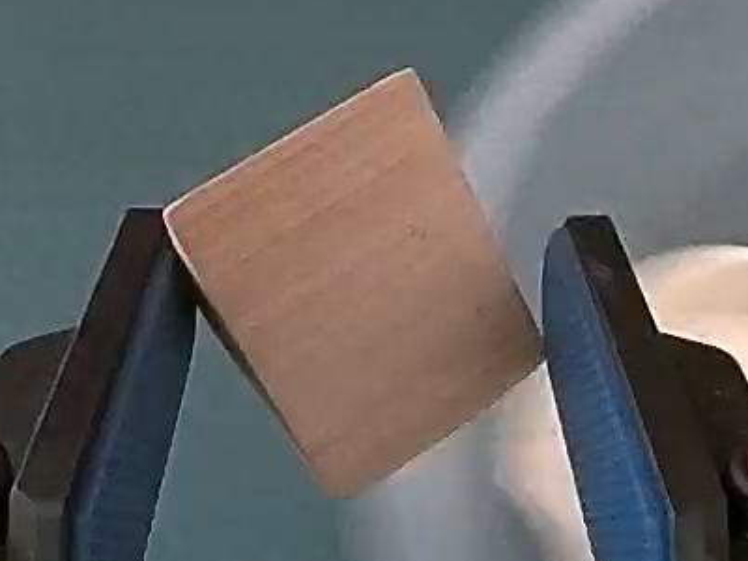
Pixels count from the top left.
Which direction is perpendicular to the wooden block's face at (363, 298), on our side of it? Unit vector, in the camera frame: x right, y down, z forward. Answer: (0.28, 0.16, -0.95)
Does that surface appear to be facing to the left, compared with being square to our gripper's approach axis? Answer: no
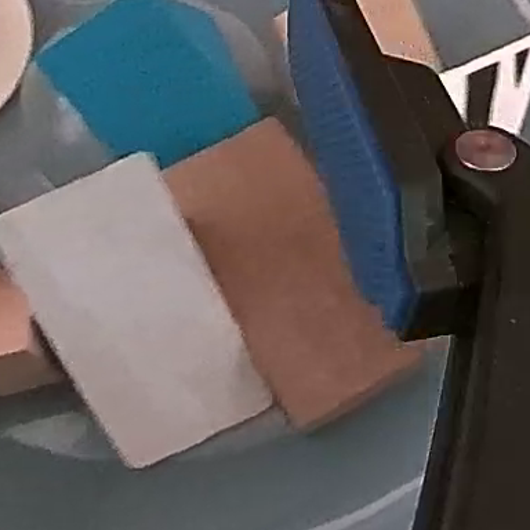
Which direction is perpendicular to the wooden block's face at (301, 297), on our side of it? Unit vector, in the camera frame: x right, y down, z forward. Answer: (-0.05, -0.30, -0.95)
